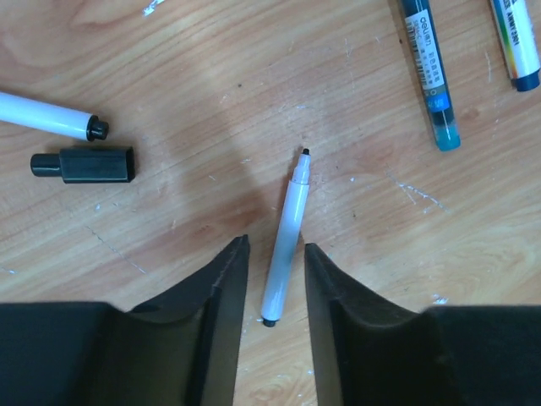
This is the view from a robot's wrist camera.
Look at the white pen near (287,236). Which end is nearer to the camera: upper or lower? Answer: The upper end
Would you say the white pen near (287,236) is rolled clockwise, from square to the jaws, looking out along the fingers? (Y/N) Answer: Y
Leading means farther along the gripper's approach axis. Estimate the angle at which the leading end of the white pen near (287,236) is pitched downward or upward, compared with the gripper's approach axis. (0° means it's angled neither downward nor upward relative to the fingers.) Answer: Upward by 53 deg
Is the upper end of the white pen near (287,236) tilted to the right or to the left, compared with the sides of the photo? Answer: To the right
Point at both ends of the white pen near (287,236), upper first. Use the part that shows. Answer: (306,149) and (267,326)
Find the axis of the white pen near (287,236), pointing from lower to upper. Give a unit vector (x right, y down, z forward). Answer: x=0.19, y=-0.96, z=-0.22
